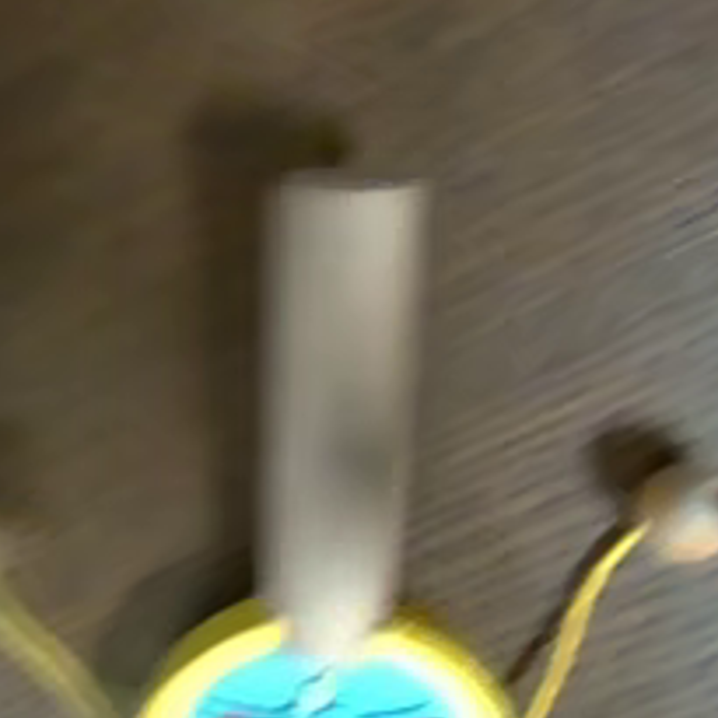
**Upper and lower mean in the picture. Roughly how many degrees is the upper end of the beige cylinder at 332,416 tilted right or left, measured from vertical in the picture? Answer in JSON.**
{"direction": "right", "degrees": 1}

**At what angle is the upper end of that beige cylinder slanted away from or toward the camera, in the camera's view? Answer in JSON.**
{"direction": "toward", "degrees": 13}

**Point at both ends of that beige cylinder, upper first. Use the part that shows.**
339,173 and 326,657

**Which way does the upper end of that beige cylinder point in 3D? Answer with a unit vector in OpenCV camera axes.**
[0.03, -0.99, -0.16]

